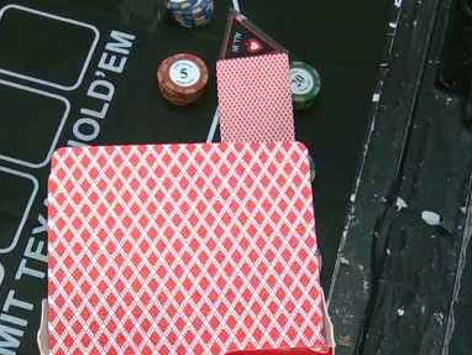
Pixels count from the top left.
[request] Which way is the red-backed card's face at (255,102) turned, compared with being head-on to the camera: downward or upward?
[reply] up
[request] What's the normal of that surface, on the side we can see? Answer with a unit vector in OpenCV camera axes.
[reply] [-0.05, -0.36, -0.93]
